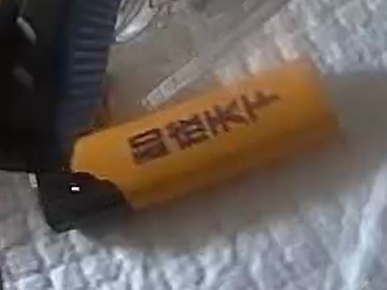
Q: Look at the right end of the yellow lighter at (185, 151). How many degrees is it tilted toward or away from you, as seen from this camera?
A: toward me by 6 degrees
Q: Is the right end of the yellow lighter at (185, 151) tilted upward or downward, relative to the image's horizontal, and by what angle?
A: upward by 20 degrees
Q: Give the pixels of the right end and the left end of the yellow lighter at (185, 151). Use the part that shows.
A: (328, 91) and (37, 199)
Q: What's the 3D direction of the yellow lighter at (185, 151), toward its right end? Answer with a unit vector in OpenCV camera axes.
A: (0.92, -0.39, -0.09)
